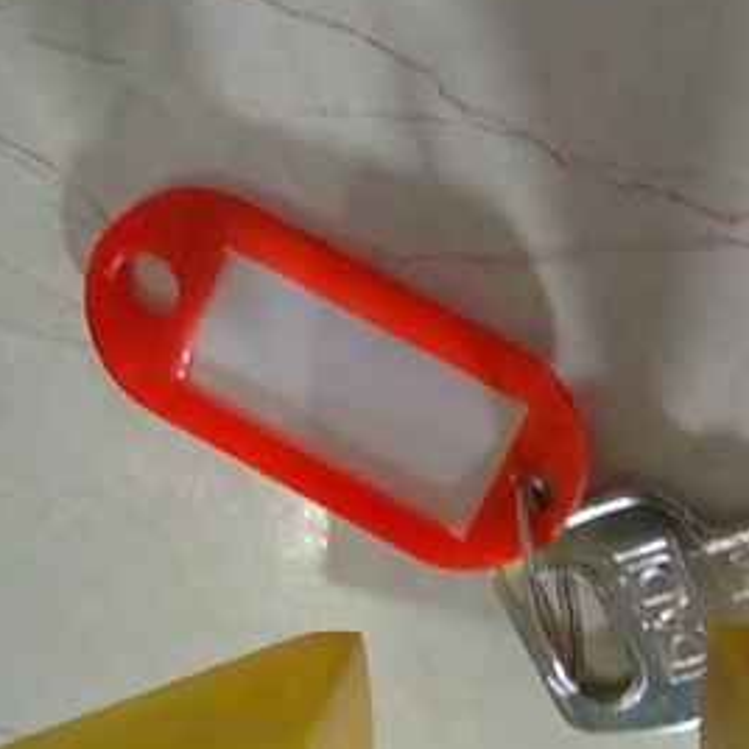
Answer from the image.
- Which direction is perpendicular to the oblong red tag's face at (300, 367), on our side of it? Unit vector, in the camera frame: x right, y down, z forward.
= (-0.25, 0.35, -0.90)
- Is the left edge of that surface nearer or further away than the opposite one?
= further away
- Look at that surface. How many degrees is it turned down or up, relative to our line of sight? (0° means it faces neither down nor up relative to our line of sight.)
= down by 21°
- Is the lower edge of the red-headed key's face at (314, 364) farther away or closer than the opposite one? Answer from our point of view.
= farther away
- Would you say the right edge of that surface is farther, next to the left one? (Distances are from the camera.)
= no
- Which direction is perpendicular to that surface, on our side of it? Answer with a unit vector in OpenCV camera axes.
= (-0.26, 0.35, -0.90)
